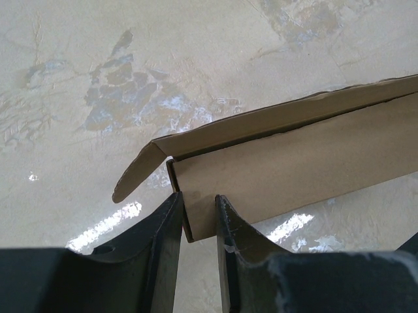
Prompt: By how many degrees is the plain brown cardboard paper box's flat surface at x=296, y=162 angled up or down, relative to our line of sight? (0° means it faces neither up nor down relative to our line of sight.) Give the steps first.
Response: Normal (right, down, forward): [0.03, -0.13, -0.99]
Result: up by 7°

